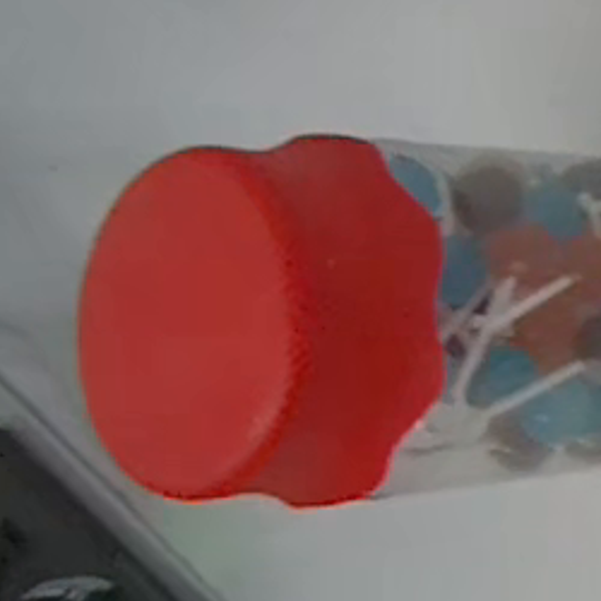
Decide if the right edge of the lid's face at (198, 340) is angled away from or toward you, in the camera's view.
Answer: toward
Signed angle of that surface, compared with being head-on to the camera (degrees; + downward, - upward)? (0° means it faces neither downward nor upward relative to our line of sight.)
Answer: 2
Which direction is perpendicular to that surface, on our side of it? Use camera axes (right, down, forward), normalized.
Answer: [-0.78, 0.00, -0.62]
